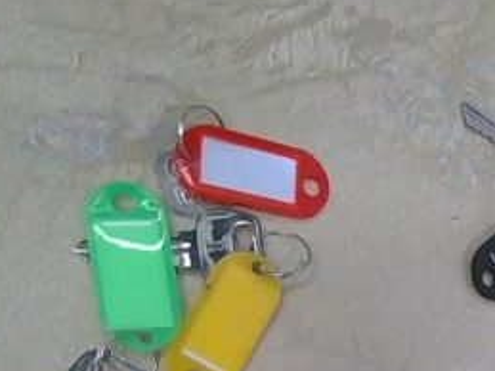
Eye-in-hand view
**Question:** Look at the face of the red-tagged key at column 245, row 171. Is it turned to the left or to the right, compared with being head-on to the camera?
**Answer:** to the right

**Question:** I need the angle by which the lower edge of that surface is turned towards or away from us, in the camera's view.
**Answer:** 19 deg towards us

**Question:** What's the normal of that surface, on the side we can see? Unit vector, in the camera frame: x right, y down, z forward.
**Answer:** x=0.30, y=-0.30, z=-0.91

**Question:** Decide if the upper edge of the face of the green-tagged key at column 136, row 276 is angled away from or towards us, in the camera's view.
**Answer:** away from us

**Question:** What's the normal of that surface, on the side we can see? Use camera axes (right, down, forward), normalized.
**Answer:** x=0.20, y=-0.35, z=-0.92

